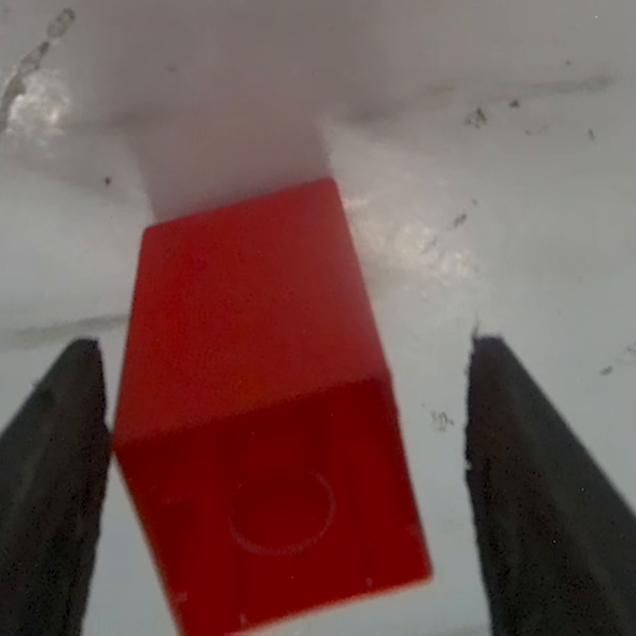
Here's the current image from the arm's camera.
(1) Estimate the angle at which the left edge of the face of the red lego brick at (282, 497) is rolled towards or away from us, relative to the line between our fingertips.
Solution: 4 degrees towards.
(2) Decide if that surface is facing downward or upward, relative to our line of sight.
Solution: Down.
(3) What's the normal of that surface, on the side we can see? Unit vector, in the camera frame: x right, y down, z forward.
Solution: [0.11, 0.47, -0.88]
